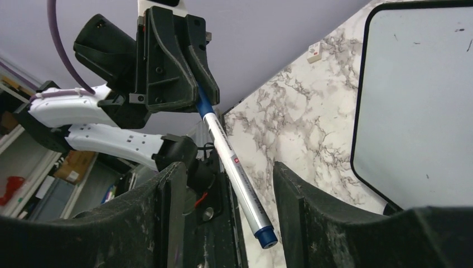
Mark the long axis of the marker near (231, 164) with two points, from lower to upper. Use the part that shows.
(270, 247) and (195, 86)

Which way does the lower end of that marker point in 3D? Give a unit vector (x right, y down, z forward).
[0.36, 0.66, -0.66]

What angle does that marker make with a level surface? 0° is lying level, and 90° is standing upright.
16°.

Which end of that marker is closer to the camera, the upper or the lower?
Lower.

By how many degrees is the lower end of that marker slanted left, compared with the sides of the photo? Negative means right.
-25

